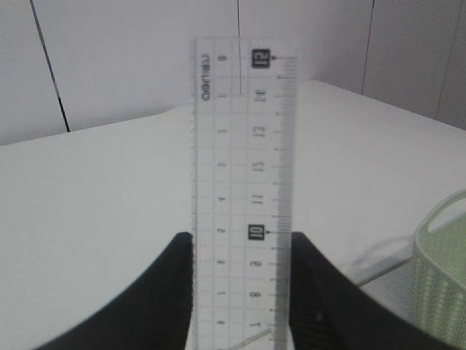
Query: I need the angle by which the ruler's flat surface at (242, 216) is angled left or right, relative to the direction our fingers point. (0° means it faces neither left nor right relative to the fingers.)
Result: Left by 7°
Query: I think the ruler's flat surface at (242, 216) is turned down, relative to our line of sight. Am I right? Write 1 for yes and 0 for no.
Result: 1
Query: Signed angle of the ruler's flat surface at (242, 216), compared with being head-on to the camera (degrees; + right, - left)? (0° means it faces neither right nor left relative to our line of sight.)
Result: -7
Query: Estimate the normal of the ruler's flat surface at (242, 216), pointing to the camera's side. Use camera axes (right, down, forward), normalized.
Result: x=-0.13, y=0.22, z=-0.97
